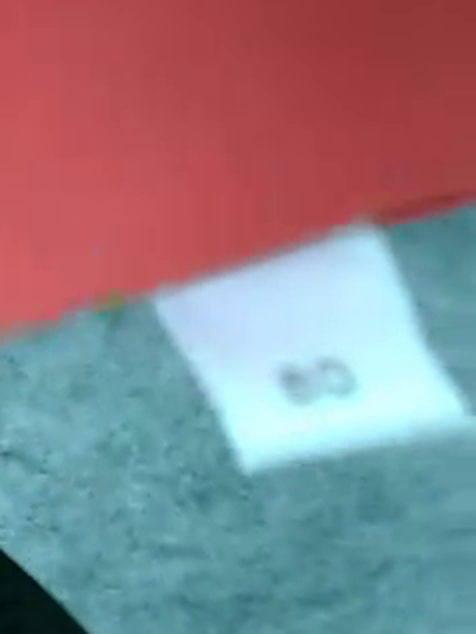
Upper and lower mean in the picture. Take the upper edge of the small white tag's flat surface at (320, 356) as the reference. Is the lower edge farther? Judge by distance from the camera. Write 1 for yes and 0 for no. 1
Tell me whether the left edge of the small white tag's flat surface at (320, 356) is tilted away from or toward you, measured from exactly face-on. Toward
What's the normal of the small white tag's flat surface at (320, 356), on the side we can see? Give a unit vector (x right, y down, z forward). [0.35, 0.57, -0.74]
